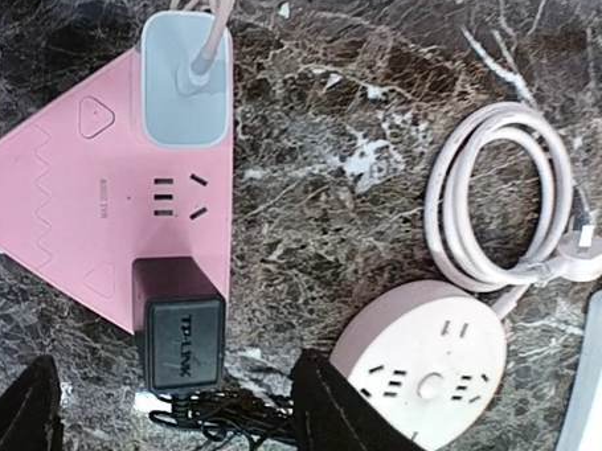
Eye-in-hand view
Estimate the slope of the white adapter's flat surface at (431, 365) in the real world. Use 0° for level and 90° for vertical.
0°
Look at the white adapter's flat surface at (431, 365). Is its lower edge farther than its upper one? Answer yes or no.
Yes
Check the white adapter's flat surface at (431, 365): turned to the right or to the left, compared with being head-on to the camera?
Right
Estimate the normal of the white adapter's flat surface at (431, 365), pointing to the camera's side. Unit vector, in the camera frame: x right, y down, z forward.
(0.25, 0.20, -0.95)
